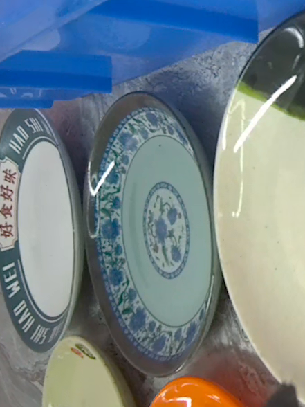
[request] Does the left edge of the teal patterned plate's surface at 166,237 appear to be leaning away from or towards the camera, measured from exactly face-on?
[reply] Away
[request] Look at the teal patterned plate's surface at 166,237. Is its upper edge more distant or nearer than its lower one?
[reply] Nearer
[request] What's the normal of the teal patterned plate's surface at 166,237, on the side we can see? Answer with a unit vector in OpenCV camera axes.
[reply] x=-0.89, y=0.08, z=-0.46
